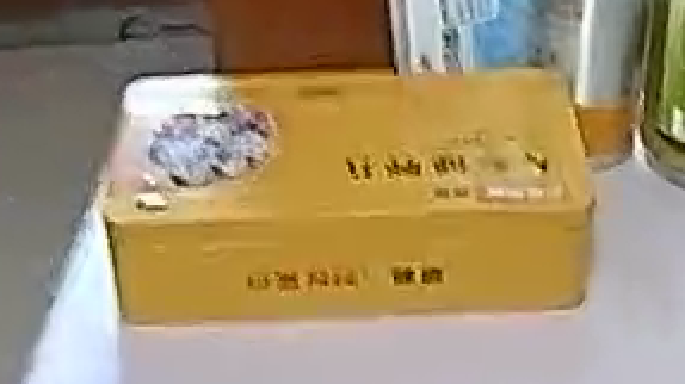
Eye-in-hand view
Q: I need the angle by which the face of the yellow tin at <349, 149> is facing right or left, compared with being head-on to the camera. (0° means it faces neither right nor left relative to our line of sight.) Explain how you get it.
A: Normal (right, down, forward): x=-0.02, y=-0.81, z=-0.58
Result: left by 2°
